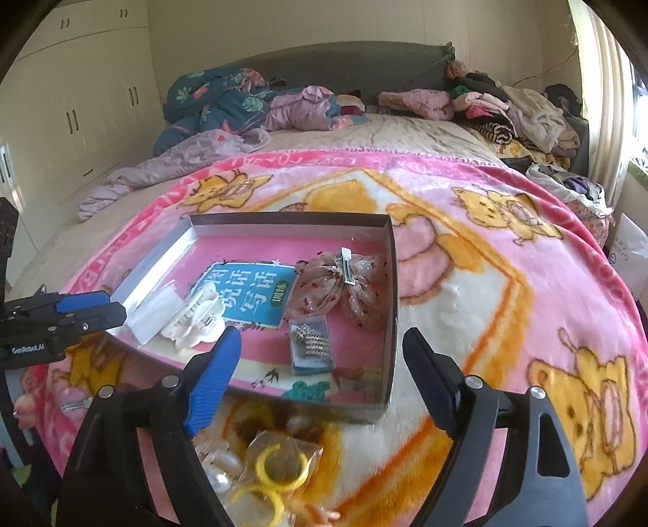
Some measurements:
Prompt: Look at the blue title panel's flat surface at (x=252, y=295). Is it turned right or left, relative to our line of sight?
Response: Left

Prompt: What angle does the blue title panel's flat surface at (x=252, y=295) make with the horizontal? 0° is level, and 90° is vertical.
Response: 3 degrees

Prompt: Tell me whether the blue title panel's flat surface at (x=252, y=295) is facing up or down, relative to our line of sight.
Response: Up

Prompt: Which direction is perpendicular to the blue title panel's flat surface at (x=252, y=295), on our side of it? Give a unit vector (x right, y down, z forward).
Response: x=-0.10, y=-0.73, z=-0.68

